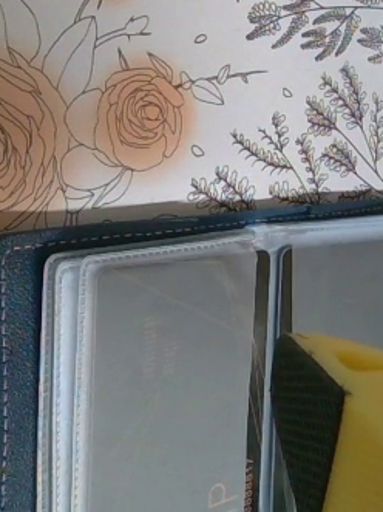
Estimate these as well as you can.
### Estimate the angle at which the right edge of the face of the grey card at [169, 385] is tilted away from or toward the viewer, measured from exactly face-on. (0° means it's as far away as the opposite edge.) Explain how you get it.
Normal (right, down, forward): x=0.62, y=0.20, z=-0.76
Result: Away by 39°.

